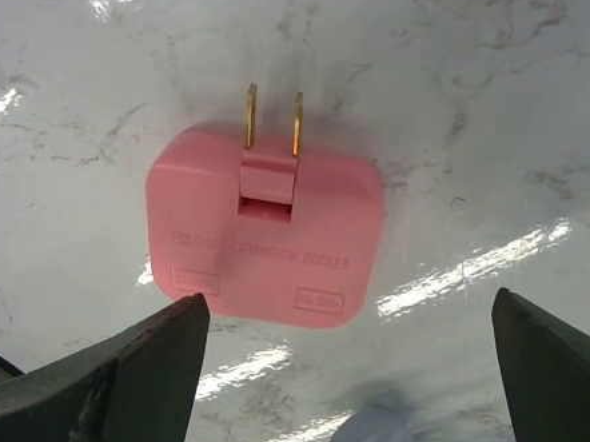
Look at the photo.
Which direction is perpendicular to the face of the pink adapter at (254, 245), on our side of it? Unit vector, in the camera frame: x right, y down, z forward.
[-0.14, 0.54, -0.83]
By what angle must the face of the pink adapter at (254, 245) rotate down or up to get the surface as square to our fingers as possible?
Turn it down by 15 degrees.
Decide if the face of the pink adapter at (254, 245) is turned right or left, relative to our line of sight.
Left.
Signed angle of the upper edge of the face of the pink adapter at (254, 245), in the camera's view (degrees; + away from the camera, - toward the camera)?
-36
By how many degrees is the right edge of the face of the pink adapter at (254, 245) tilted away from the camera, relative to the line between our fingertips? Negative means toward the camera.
-3
